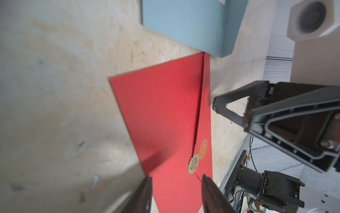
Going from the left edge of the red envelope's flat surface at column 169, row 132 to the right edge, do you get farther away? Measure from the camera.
yes
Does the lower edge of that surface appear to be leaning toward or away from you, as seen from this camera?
away
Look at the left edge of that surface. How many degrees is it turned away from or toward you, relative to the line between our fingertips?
48° toward
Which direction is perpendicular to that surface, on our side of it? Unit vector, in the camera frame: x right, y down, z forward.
[0.72, 0.18, -0.67]
